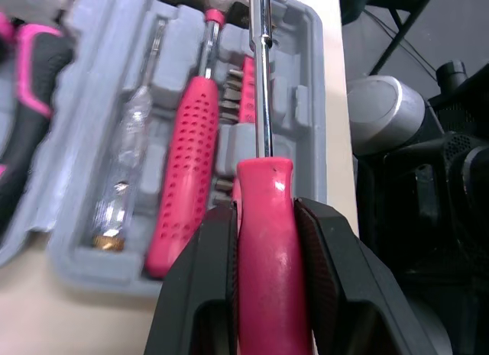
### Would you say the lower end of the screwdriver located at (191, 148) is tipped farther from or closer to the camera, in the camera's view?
closer

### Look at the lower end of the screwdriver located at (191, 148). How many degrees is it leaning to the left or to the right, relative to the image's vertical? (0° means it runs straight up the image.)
10° left

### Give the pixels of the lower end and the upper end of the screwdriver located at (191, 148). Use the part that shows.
(168, 279) and (217, 10)

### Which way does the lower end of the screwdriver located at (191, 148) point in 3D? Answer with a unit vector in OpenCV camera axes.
[-0.09, 0.91, -0.41]

